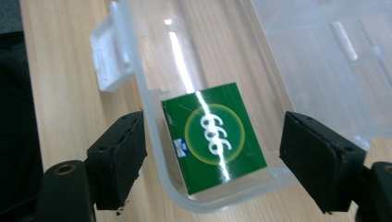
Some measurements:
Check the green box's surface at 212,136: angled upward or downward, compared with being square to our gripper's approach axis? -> Upward
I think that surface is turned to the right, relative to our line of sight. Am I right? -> Yes
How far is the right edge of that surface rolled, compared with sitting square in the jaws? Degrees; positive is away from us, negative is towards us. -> 7
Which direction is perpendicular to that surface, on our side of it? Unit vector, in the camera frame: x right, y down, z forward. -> (0.14, -0.24, -0.96)
